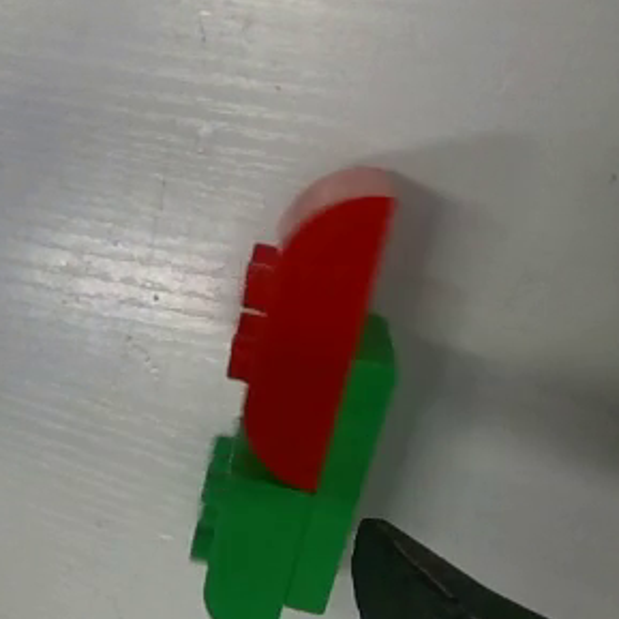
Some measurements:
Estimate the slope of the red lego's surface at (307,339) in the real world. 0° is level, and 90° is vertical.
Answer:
4°.
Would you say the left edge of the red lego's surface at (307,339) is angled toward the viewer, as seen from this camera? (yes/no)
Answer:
No.
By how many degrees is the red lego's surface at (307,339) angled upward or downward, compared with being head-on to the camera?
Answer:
16° down.
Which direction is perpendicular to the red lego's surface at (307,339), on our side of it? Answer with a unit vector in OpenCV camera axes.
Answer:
(-0.14, 0.24, -0.96)
